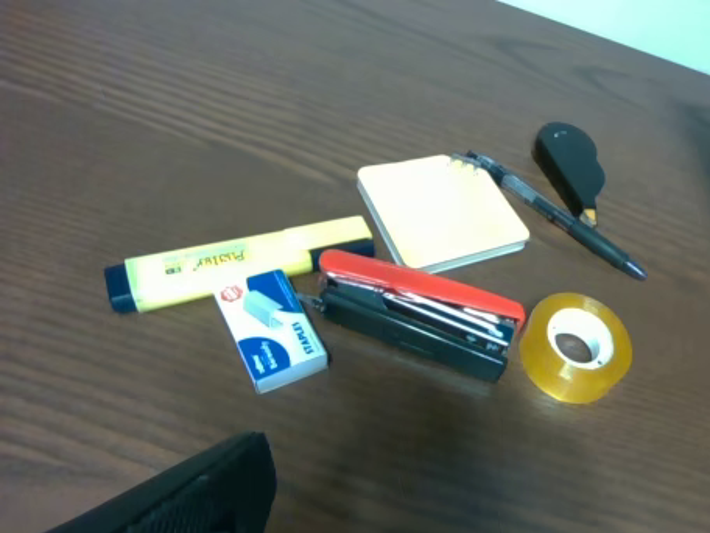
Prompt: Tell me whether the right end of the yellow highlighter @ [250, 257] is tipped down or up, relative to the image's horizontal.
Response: up

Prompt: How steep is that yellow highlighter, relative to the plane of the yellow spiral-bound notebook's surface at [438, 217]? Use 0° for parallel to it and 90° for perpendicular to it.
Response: 0 degrees

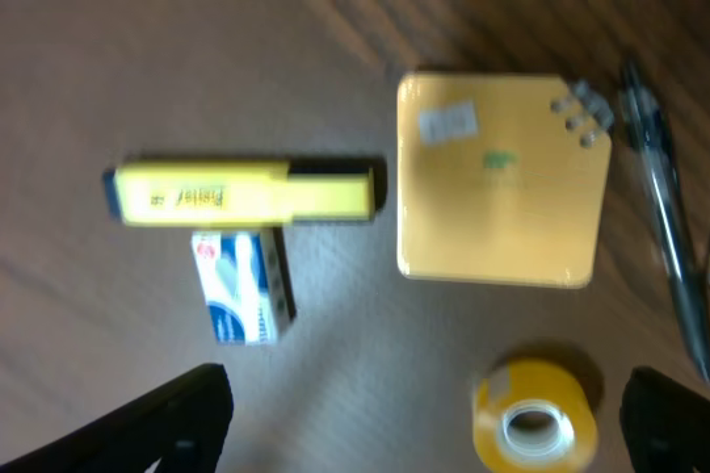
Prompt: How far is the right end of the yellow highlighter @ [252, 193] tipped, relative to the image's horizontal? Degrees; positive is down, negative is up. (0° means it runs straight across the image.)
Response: 0

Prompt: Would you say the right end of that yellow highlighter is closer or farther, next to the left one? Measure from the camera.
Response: closer

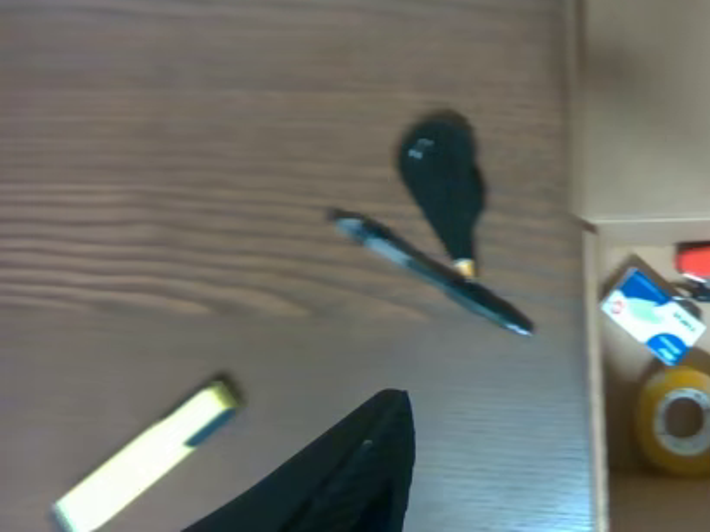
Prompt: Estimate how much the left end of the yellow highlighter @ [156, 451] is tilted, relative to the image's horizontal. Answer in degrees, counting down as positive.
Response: 38

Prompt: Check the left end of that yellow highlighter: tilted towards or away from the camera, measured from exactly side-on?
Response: away from the camera

